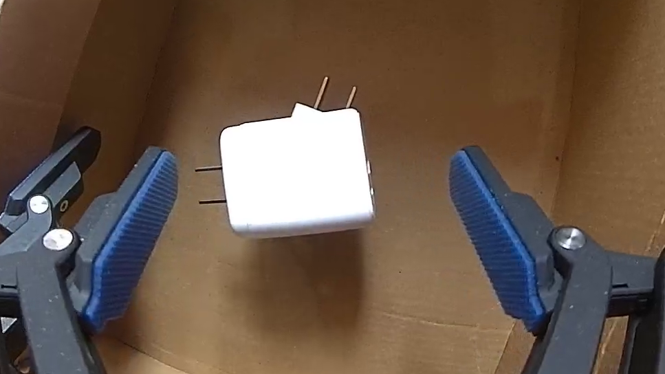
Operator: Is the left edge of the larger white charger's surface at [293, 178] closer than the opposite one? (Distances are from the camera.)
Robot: No.
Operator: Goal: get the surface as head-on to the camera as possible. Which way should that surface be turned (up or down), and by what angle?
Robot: Turn it up by 3 degrees.
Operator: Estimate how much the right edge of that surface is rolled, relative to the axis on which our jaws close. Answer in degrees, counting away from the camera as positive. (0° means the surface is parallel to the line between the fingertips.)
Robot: -8
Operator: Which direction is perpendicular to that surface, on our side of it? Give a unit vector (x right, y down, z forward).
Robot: x=-0.10, y=0.07, z=-0.99
